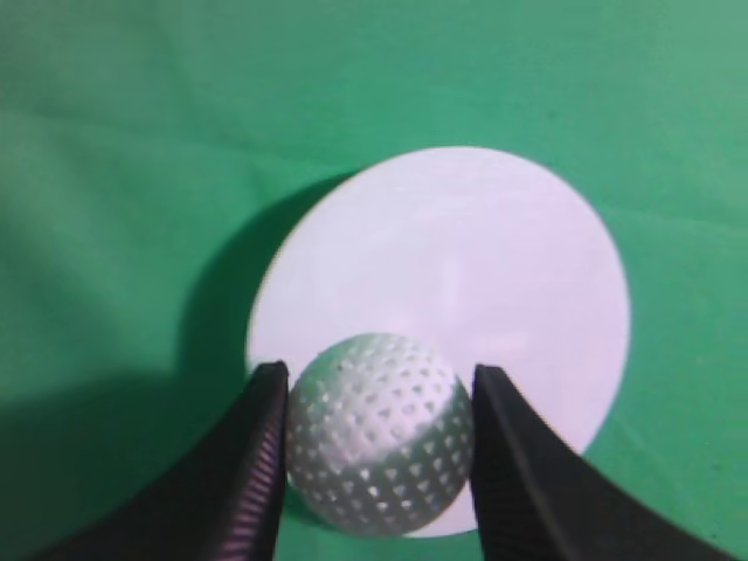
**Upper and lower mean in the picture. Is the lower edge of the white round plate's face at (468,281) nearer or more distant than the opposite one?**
More distant

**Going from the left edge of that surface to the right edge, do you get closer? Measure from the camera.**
No

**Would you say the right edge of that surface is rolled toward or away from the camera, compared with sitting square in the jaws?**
Away

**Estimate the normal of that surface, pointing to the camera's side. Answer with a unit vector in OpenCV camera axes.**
(0.16, 0.17, -0.97)

